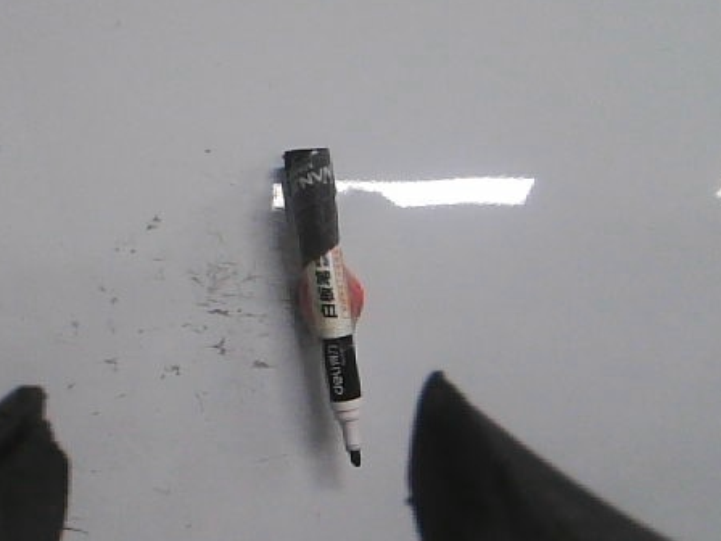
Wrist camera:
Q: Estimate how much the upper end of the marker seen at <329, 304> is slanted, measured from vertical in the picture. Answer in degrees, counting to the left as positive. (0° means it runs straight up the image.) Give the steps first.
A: Ends: upper <302, 148>; lower <358, 466>
Result: 10
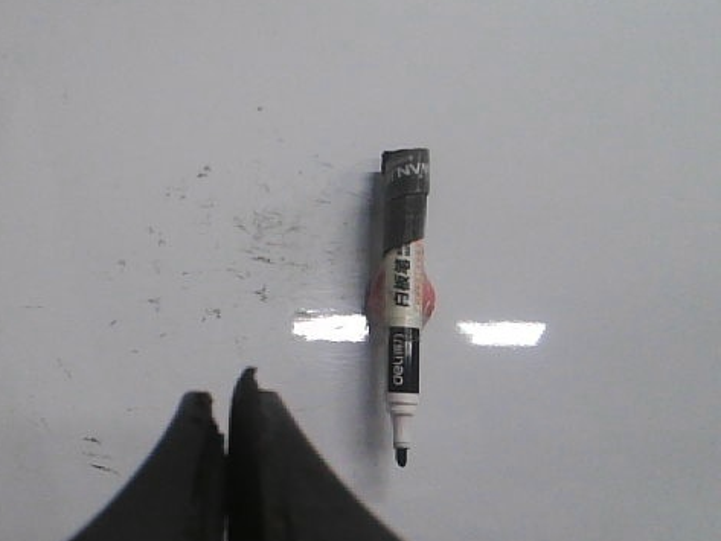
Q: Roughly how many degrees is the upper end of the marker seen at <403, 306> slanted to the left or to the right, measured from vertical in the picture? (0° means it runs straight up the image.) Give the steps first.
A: Ends: upper <405, 149>; lower <402, 465>
Result: to the right by 1°
